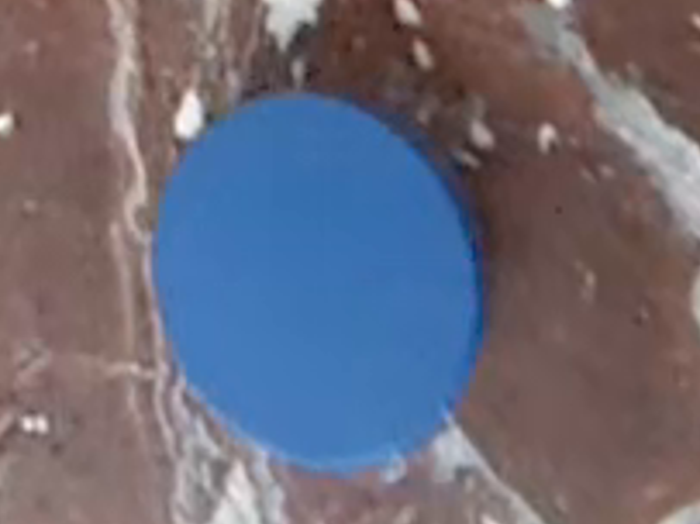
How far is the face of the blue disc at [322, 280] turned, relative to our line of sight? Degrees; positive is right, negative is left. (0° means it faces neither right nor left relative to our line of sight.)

-8

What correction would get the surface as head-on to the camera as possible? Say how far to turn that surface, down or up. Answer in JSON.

{"turn": "up", "degrees": 8}

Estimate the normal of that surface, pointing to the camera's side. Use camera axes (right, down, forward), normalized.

(-0.12, 0.13, -0.98)

